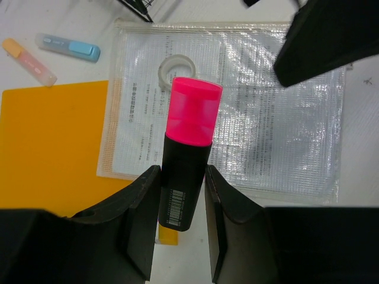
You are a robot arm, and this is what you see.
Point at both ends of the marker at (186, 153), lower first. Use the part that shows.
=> (175, 230) and (197, 79)
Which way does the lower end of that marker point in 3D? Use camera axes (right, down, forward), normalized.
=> [-0.13, 0.88, 0.45]
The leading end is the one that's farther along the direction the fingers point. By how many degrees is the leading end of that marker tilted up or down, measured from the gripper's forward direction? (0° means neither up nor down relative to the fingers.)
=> 67° up
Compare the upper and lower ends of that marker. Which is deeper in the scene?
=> lower
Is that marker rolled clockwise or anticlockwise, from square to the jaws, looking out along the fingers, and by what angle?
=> 9° clockwise
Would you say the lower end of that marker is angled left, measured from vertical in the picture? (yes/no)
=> yes
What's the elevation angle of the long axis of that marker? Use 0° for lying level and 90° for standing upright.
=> 29°
